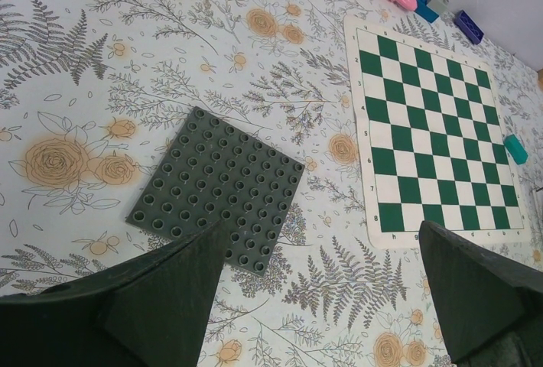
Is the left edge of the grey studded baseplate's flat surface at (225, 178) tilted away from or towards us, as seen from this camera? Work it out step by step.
Normal (right, down, forward): (0.34, -0.27, -0.90)
Result: Towards

